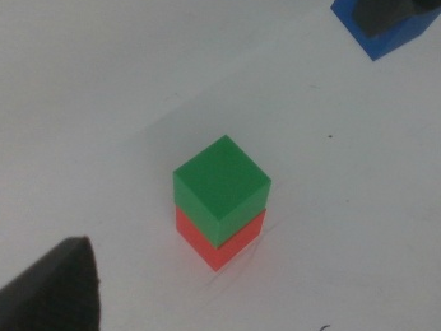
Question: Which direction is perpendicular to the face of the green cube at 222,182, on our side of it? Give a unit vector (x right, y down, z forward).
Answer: [0.04, -0.40, -0.91]

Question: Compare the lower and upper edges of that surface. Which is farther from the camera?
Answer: Upper.

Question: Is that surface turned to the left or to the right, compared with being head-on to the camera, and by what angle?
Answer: 3° right.

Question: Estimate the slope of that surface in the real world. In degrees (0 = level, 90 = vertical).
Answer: 8°.

